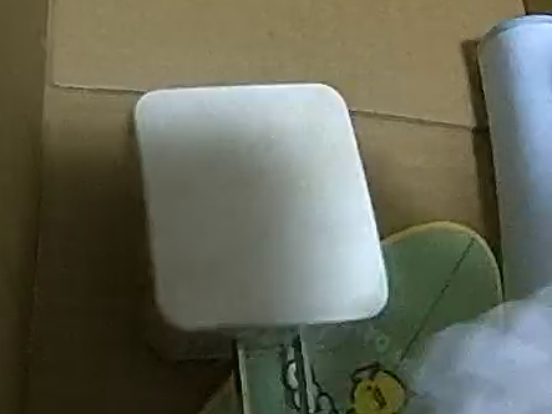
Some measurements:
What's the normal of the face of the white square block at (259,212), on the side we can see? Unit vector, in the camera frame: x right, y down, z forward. x=0.24, y=-0.31, z=-0.92
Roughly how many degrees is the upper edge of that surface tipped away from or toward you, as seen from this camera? 18 degrees away.
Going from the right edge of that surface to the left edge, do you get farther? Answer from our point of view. No.
